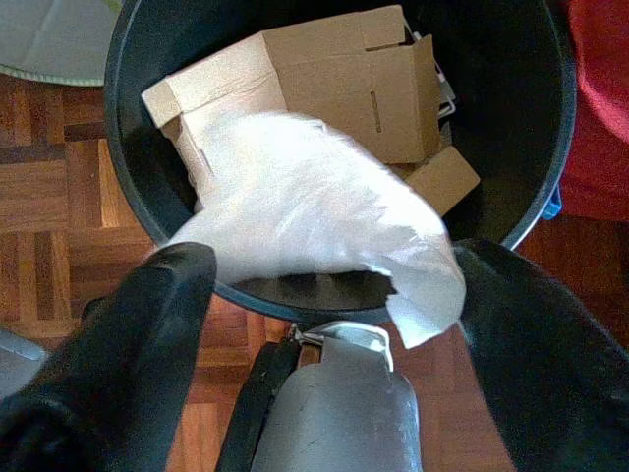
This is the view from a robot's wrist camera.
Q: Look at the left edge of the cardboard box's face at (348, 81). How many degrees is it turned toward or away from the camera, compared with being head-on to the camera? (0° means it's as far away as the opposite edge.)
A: 18° away.
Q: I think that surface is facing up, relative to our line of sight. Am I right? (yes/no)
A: No.
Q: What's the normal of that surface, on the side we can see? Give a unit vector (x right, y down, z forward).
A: x=-0.35, y=0.65, z=-0.68
